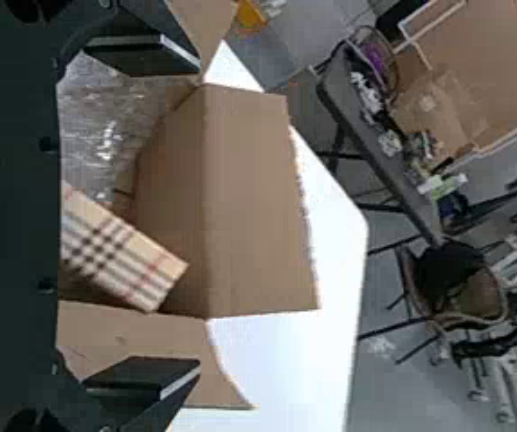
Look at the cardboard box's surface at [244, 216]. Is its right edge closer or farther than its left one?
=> Farther.
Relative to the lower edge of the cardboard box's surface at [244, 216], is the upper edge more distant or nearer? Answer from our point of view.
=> More distant.
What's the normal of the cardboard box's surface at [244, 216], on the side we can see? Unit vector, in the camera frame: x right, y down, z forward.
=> x=0.47, y=-0.55, z=-0.69
